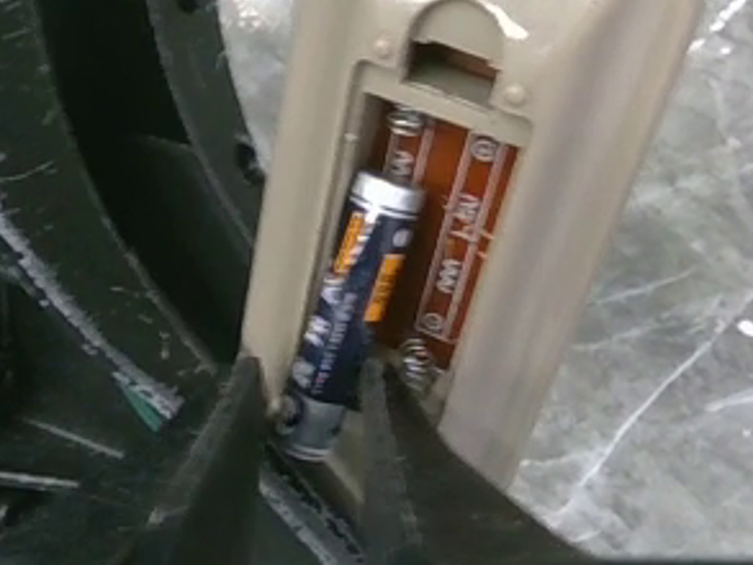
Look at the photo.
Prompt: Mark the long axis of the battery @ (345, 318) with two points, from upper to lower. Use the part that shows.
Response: (396, 181) and (294, 456)

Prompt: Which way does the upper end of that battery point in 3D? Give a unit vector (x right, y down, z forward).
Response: (0.32, -0.84, -0.44)

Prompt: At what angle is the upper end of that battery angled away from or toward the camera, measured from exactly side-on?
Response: Toward the camera by 29°.

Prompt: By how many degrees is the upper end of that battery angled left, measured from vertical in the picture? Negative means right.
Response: -20

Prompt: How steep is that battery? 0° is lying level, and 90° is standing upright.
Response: 11°.

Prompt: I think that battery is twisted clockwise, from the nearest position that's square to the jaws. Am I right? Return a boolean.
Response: True

